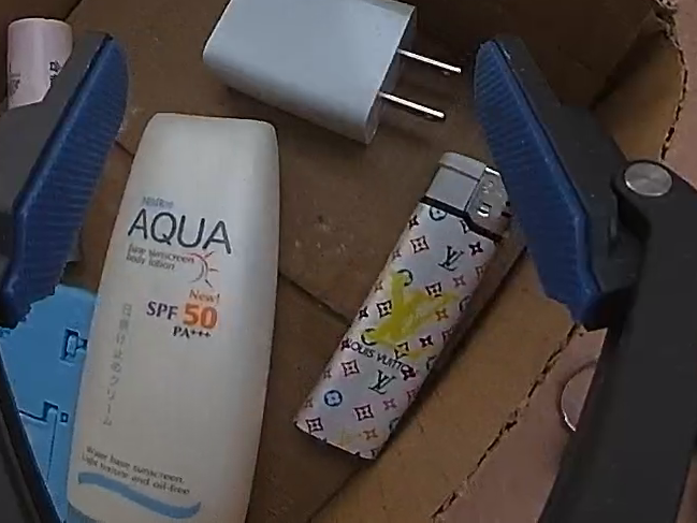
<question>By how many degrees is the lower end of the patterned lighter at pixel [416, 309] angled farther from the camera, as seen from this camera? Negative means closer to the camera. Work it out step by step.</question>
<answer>Ends: lower [333, 446]; upper [487, 164]
Axis, upper to lower (right, down, forward): (-0.45, 0.89, 0.02)
Result: 2</answer>
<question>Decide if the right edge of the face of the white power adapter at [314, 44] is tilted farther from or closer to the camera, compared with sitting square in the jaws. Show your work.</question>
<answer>Normal (right, down, forward): (-0.12, -0.01, -0.99)
Line between the fingertips: (1.00, -0.02, 0.07)
Result: closer</answer>
